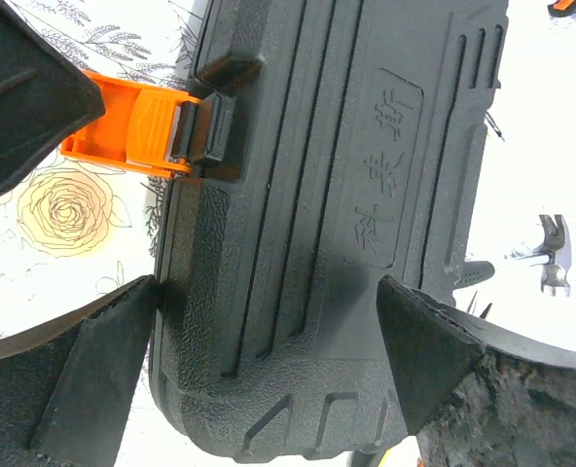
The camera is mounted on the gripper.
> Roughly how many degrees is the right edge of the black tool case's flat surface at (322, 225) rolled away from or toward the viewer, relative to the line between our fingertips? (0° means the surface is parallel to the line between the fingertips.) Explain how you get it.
Normal (right, down, forward): [0.50, 0.06, -0.86]
Line between the fingertips: [1.00, 0.00, 0.04]
Result: 28 degrees away
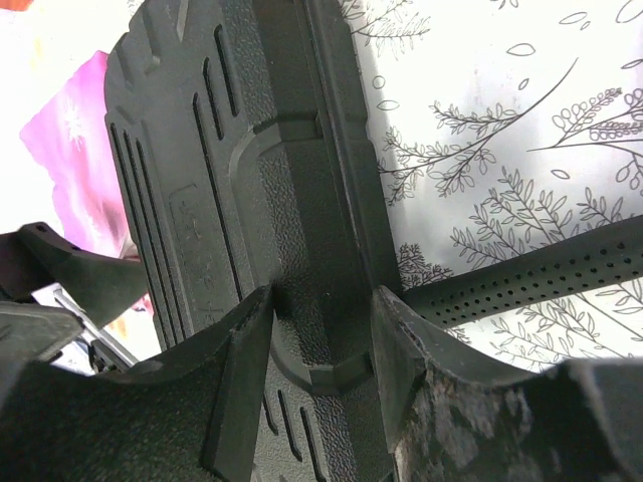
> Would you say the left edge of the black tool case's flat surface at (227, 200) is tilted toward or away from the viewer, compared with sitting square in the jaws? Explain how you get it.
Normal (right, down, forward): [-0.70, 0.19, -0.69]
Line between the fingertips: [1.00, 0.00, -0.02]
Result: Away
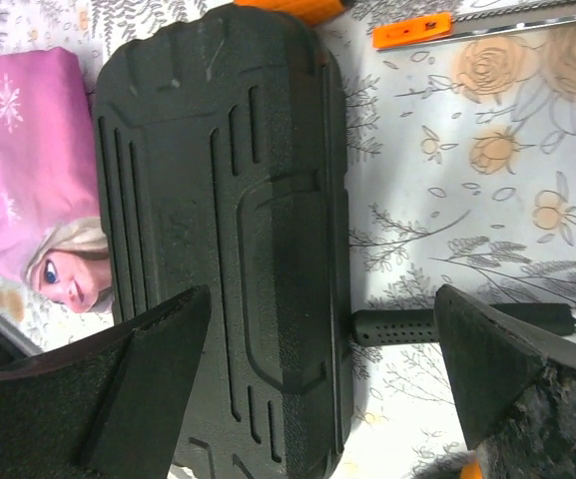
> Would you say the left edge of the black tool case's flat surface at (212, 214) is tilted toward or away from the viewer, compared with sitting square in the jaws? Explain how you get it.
Normal (right, down, forward): [-0.55, 0.14, -0.83]
Line between the fingertips: [1.00, 0.00, -0.10]
Result: Away
